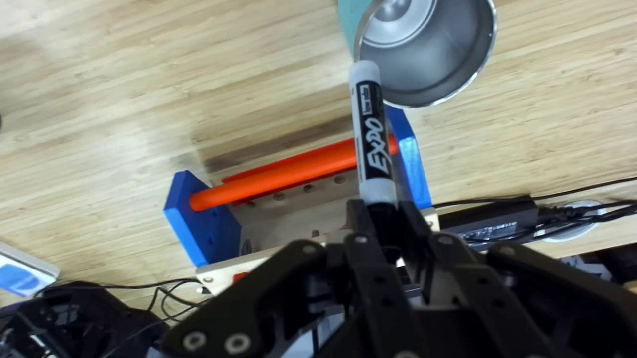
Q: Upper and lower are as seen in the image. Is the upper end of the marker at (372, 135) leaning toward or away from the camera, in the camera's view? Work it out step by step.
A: Ends: upper (364, 60); lower (380, 206)
Axis, lower to upper (right, down, forward): x=-0.01, y=-0.84, z=0.54
Result: away from the camera
